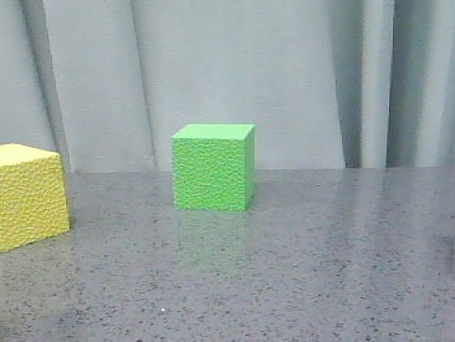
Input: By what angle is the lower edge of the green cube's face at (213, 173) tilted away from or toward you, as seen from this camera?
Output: 17° away.
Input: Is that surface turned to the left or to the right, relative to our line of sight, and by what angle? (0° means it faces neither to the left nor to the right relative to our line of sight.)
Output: 11° left.
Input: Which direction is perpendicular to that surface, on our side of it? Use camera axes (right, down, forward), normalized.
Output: x=-0.16, y=0.28, z=-0.95
